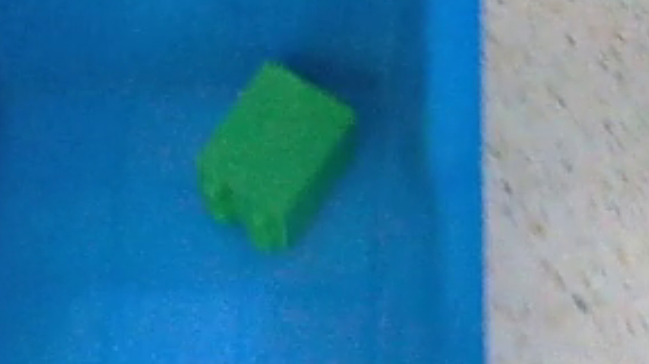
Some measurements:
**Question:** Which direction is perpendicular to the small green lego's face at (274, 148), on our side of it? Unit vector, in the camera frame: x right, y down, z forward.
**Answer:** (0.03, -0.35, -0.94)

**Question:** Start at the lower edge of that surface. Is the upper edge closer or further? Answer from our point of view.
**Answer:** further

